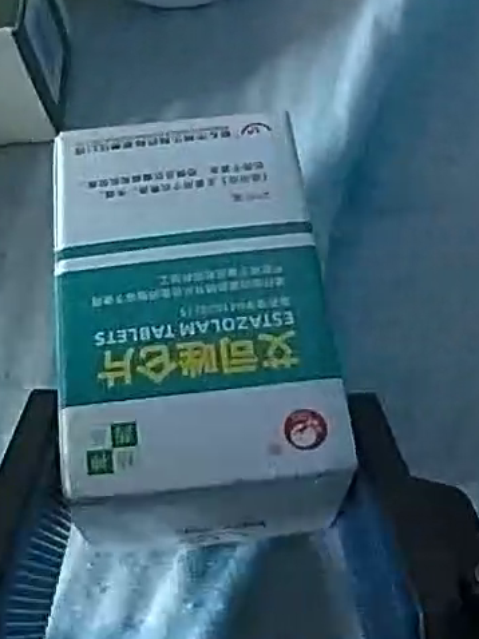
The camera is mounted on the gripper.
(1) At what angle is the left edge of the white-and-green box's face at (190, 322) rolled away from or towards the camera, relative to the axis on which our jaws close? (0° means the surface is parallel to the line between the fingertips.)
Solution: away from the camera by 4°
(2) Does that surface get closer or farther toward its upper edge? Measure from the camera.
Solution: farther
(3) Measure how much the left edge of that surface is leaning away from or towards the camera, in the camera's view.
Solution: away from the camera by 5°
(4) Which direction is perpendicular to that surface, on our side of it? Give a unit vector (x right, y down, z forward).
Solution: (-0.03, -0.41, -0.91)
